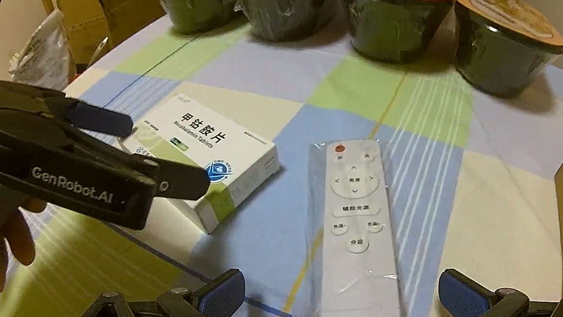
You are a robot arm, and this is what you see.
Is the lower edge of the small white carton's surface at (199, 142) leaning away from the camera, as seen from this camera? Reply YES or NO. NO
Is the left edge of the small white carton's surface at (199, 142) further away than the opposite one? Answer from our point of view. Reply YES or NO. YES
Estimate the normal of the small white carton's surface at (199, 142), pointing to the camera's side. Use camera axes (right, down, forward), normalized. x=-0.09, y=-0.69, z=-0.71
